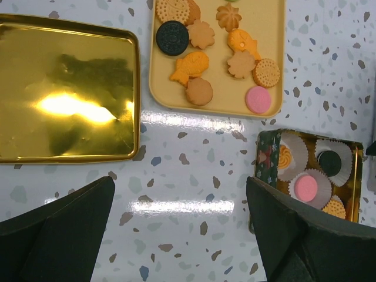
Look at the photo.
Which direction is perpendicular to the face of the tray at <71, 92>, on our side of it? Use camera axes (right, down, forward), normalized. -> (0.28, -0.03, -0.96)
